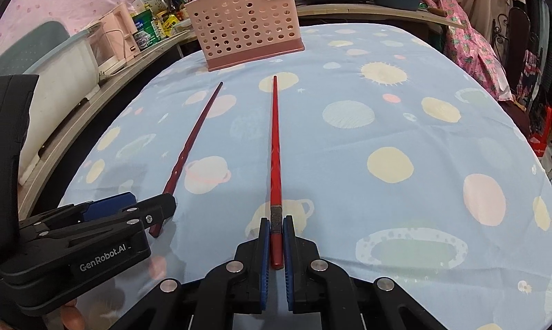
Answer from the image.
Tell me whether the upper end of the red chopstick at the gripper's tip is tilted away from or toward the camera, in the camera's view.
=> away from the camera
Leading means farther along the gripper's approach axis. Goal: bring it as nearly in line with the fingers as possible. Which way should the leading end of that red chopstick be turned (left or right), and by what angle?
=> turn it 1° right
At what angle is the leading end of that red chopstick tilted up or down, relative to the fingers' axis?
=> 32° up
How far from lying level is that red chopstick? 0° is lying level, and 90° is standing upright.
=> 2°
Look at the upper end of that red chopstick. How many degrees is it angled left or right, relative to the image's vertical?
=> 1° left
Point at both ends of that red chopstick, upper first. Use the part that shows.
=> (275, 75) and (276, 269)
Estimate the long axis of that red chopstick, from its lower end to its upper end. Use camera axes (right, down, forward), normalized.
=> [-0.01, -0.71, 0.71]
